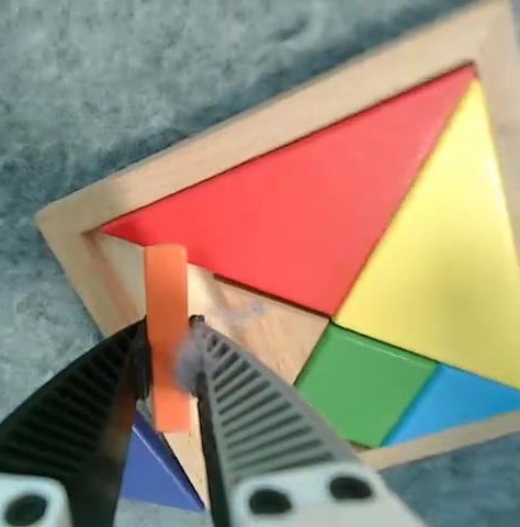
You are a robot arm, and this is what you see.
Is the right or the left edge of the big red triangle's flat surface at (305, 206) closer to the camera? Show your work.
Normal (right, down, forward): x=0.10, y=0.39, z=-0.92
Result: left
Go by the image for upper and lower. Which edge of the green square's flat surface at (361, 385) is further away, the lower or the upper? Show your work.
Normal (right, down, forward): x=0.12, y=0.40, z=-0.91
Result: lower
